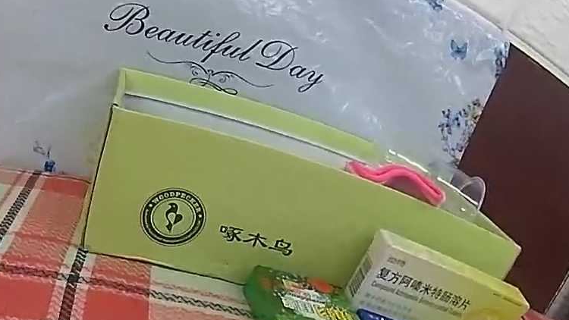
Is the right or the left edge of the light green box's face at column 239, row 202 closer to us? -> the left edge
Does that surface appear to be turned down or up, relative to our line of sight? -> down
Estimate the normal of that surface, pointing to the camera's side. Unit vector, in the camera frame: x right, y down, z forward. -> (0.21, 0.32, -0.93)
